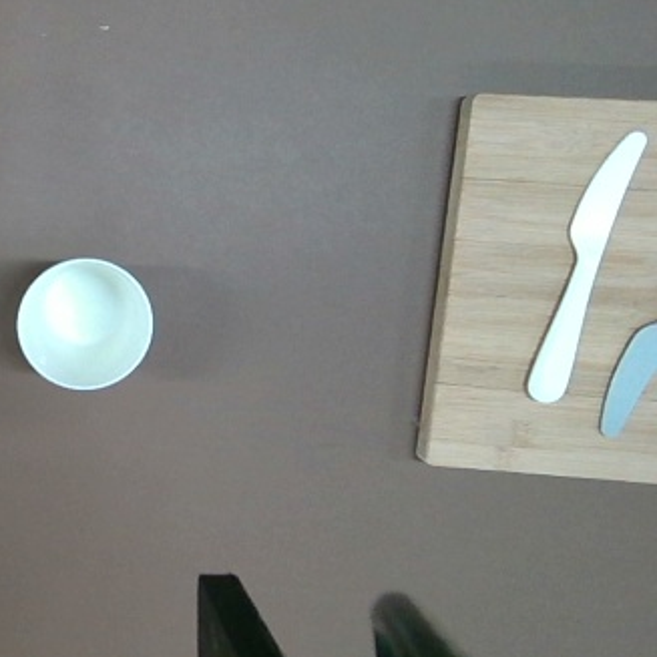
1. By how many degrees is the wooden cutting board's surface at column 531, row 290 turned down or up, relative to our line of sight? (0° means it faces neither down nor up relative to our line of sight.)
down by 7°
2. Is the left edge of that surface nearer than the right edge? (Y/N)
Y
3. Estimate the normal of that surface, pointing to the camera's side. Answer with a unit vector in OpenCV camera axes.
(0.26, 0.16, -0.95)
